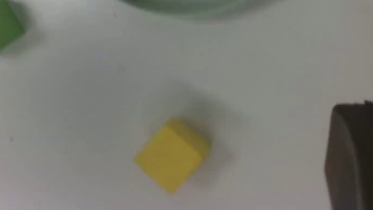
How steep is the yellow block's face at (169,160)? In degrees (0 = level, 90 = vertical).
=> 2°
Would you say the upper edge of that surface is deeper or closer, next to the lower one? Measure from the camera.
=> Closer
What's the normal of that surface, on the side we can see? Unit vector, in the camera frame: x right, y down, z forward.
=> (-0.19, 0.17, -0.97)
